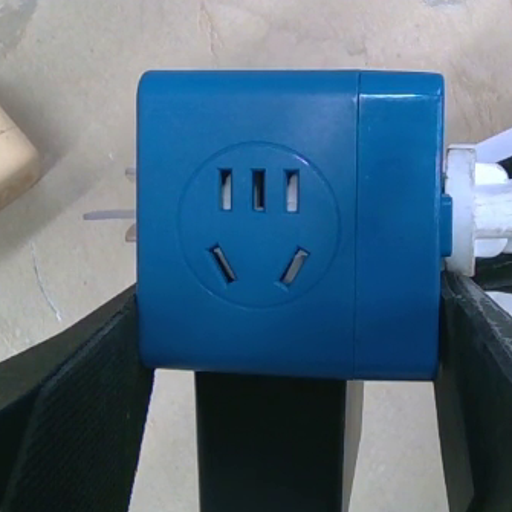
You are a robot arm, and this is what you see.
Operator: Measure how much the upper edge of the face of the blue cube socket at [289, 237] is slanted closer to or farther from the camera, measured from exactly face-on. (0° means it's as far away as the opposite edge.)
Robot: closer by 7°
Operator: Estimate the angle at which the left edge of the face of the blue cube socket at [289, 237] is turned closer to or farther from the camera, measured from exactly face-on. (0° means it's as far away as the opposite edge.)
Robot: farther by 10°
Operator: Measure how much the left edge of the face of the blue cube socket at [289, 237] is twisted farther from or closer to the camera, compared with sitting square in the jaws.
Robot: farther by 6°
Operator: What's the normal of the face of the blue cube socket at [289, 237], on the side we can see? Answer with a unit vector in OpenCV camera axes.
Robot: x=-0.22, y=0.14, z=-0.97
